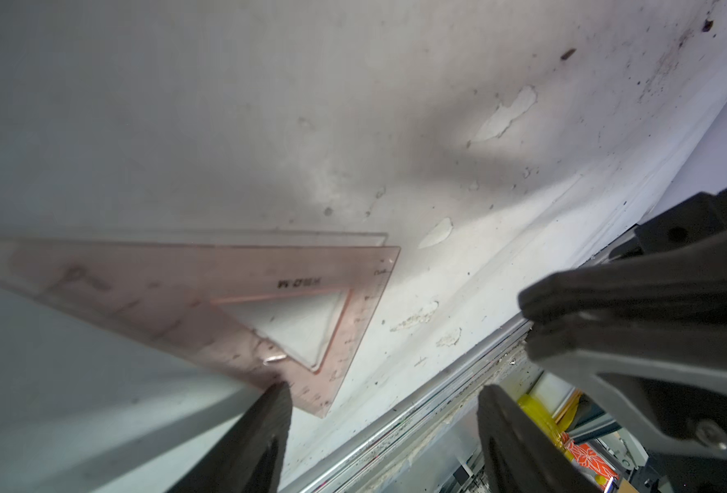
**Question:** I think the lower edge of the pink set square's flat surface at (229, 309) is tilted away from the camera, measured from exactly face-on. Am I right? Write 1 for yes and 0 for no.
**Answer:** 1

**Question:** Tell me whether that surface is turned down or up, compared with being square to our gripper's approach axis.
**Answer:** down

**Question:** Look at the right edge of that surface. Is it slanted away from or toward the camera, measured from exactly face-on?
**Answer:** away

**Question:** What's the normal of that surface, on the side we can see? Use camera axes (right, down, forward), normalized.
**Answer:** x=0.53, y=0.52, z=-0.67

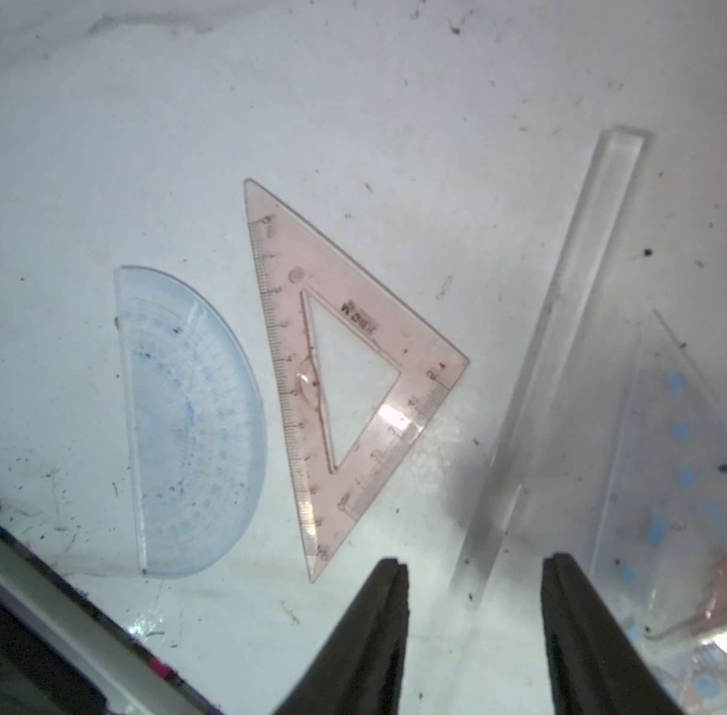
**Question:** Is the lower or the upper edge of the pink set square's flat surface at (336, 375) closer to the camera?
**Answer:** upper

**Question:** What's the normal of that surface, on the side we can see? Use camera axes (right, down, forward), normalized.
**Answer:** x=-0.48, y=0.12, z=-0.87

